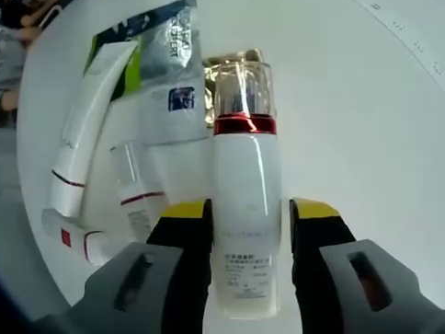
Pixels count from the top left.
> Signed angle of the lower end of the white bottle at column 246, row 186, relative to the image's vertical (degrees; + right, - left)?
1
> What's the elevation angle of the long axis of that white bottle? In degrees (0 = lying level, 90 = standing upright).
3°.
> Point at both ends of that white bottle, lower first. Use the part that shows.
column 249, row 318 and column 245, row 50
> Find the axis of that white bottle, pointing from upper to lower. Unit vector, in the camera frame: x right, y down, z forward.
x=-0.02, y=0.99, z=-0.14
